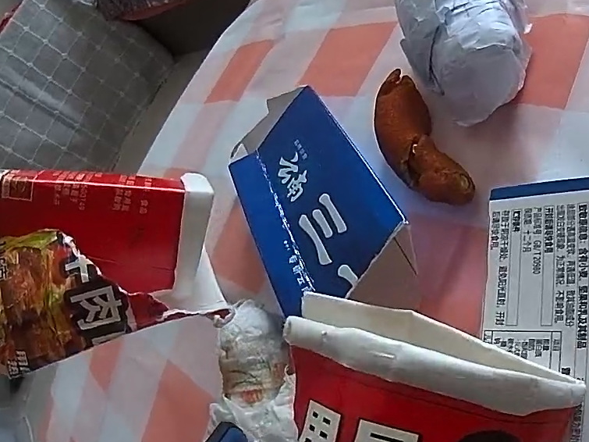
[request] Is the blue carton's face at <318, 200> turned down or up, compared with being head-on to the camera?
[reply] Up
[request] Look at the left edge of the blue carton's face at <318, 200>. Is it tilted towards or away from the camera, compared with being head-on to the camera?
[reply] Away
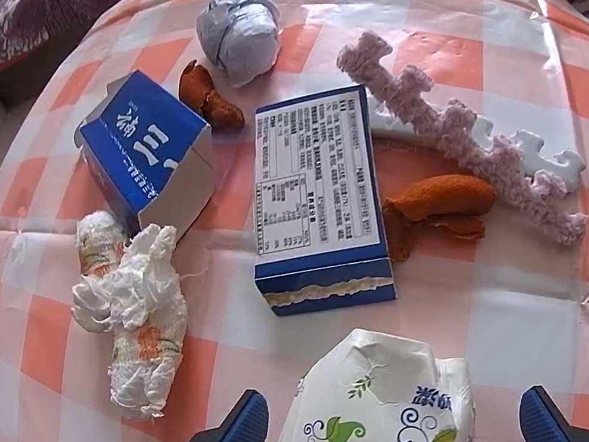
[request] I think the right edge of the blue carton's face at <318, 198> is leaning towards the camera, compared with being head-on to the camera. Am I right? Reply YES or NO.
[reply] YES
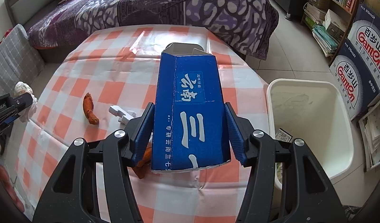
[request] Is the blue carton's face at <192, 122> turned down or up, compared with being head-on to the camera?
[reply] Up
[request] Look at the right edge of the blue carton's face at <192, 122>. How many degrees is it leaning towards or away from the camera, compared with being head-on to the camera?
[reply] Away by 6 degrees
